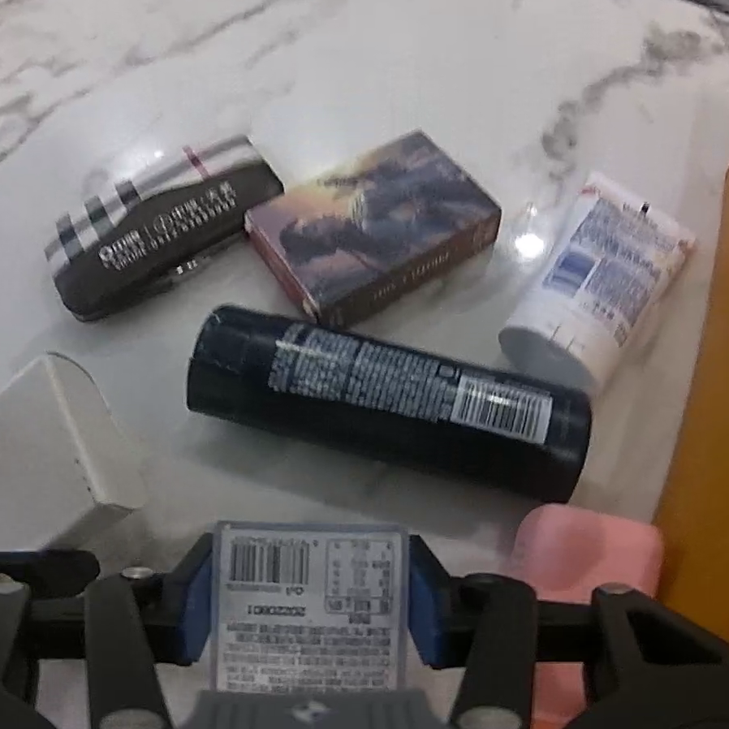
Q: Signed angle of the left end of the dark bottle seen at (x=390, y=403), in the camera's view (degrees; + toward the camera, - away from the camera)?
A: -7
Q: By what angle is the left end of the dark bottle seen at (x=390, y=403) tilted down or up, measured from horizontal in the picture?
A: 16 deg up
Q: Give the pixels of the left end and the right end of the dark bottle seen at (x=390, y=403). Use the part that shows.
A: (x=194, y=349) and (x=584, y=459)
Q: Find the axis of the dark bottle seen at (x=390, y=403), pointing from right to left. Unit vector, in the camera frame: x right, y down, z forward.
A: x=-0.95, y=-0.26, z=0.16
